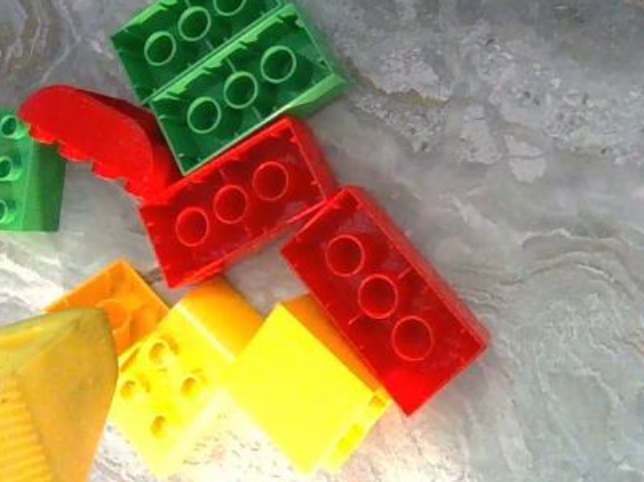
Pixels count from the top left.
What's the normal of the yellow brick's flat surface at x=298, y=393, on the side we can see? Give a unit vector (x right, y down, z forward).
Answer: [-0.33, 0.02, -0.94]
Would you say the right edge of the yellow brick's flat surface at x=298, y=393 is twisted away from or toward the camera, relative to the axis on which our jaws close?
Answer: Toward the camera
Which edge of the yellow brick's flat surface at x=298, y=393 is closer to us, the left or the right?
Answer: The right edge
